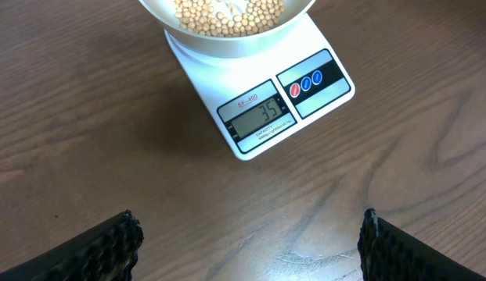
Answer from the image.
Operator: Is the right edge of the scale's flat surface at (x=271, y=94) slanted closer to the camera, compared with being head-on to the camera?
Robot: no
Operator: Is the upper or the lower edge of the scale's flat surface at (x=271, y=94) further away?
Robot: upper
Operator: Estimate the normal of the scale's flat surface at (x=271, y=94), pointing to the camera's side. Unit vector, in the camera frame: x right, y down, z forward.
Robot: [0.08, -0.09, -0.99]
